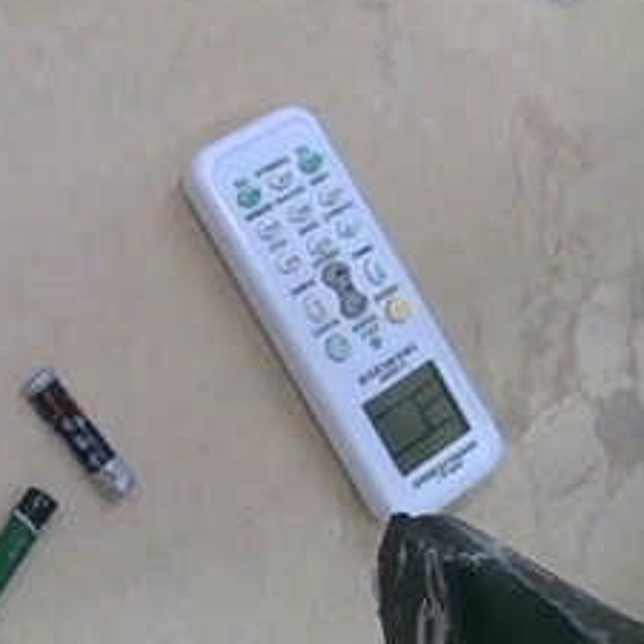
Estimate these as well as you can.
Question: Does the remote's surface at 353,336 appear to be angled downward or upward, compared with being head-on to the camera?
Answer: Up.

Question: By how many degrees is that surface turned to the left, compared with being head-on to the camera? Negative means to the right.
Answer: -30

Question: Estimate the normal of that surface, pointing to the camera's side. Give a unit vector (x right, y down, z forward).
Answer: (0.47, -0.21, -0.86)

